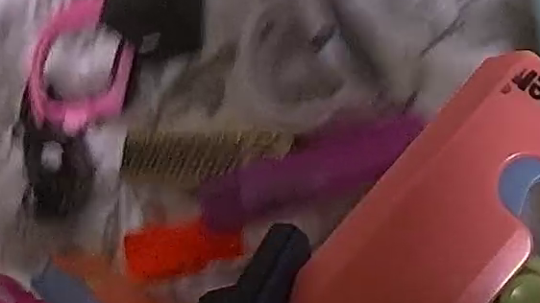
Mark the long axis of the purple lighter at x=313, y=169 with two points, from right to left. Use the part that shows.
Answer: x=424, y=123 and x=201, y=214
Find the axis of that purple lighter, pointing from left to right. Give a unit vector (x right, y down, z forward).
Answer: [0.92, -0.37, -0.13]
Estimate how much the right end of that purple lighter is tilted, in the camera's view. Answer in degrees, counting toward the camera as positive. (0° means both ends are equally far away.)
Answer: 4
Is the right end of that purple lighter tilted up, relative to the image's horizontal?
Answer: yes
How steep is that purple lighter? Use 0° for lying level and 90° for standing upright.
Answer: 15 degrees
